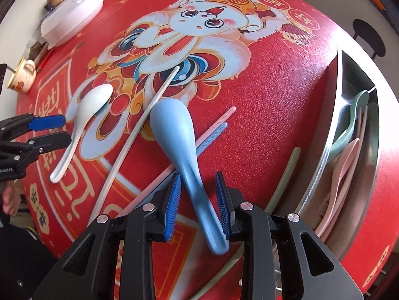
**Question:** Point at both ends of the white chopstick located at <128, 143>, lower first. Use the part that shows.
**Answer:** <91, 225> and <179, 66>

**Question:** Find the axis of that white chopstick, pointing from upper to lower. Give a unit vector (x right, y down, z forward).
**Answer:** (-0.48, 0.87, -0.11)

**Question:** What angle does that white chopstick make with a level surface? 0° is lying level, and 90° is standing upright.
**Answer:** 0°.

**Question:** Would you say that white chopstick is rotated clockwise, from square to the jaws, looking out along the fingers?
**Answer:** Yes.

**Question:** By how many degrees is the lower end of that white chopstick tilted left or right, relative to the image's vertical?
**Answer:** 29° left.

